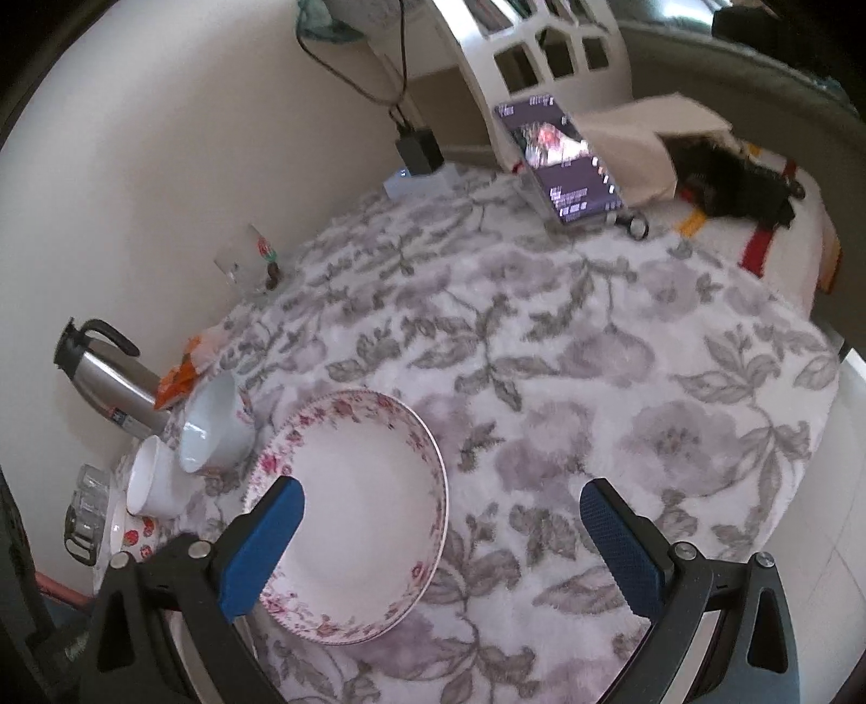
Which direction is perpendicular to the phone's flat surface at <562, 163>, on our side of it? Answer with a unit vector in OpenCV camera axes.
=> x=-0.23, y=0.00, z=-0.97
